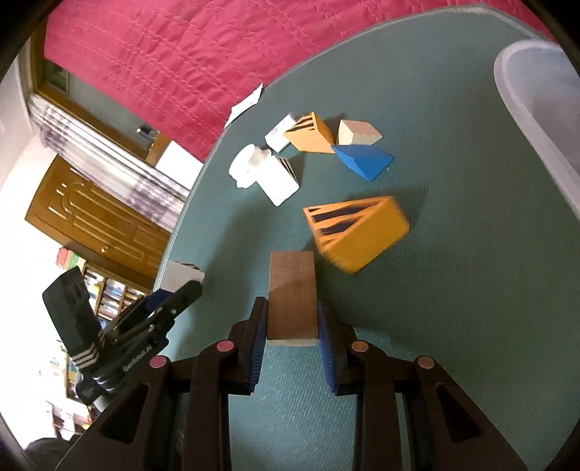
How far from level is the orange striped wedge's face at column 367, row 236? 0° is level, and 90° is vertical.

81°

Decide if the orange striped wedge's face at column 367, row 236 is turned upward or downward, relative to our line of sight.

downward

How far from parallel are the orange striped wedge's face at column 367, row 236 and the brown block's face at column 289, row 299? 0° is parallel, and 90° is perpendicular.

78°

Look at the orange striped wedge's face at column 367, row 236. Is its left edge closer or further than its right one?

closer

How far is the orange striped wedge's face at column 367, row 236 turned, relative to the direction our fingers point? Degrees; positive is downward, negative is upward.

23

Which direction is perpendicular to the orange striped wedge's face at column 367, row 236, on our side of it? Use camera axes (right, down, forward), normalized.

[0.17, 0.57, -0.81]

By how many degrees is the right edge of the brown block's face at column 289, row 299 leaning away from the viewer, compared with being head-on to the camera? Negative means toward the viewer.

-4

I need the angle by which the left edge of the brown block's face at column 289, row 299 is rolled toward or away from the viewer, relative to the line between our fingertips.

4° away from the viewer

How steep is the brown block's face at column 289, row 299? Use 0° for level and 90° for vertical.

37°

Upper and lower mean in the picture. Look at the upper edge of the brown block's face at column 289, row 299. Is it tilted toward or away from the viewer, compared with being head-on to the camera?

away from the viewer

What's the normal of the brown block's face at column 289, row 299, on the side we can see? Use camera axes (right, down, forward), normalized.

[-0.07, -0.67, -0.74]

